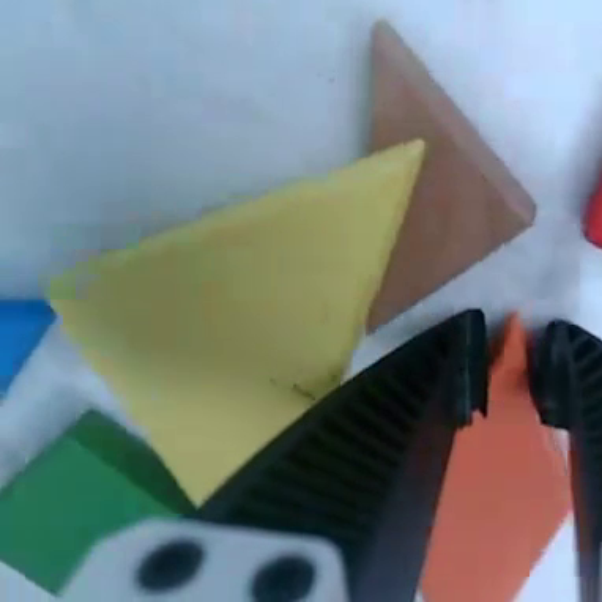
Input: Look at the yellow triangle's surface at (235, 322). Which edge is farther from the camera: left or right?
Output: left
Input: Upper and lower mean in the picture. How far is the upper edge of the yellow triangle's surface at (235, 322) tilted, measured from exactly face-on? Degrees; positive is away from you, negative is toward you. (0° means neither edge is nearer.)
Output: -34
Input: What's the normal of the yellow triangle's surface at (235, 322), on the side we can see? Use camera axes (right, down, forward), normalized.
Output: x=-0.28, y=0.51, z=-0.82
